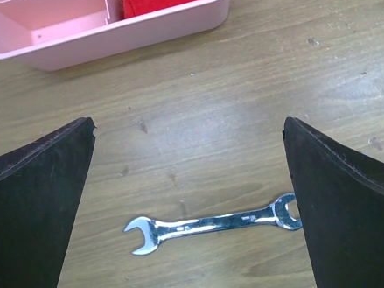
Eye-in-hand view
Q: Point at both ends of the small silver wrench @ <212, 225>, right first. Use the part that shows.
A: <299, 211> and <124, 238>
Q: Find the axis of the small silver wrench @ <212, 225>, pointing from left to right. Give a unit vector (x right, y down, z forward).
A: (0.98, -0.16, -0.11)
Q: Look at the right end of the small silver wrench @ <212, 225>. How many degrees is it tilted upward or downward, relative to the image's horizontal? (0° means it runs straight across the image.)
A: 9° up
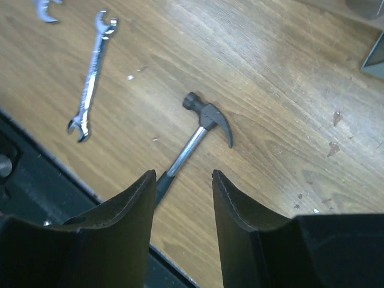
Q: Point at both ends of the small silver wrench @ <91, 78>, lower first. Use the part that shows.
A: <75, 141> and <109, 11>
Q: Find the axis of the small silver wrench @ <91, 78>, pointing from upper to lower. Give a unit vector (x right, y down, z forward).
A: (-0.37, 0.89, 0.28)
